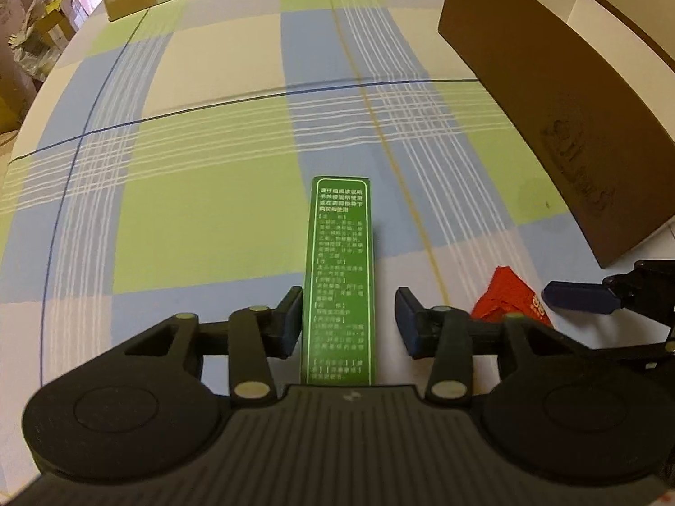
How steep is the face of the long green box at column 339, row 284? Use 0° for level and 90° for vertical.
2°
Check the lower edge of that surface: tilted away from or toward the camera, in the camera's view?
toward the camera
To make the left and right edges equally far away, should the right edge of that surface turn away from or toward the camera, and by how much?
turn it 2° toward the camera
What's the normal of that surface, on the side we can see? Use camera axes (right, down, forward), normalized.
[0.03, -0.36, -0.93]
